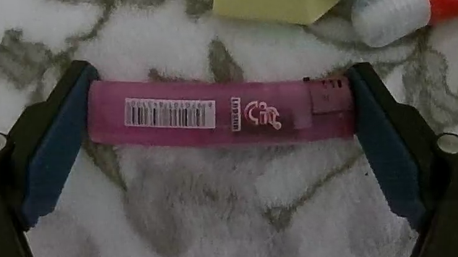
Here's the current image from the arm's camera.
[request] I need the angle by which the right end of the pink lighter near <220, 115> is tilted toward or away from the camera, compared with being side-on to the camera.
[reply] 0 deg
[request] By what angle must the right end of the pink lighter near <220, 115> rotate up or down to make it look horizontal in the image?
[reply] 0 deg
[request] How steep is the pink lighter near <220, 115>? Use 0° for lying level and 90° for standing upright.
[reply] 0 deg
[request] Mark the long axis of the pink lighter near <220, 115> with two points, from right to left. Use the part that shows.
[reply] <353, 108> and <87, 109>
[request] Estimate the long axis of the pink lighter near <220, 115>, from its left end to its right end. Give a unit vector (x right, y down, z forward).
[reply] [1.00, -0.01, 0.02]
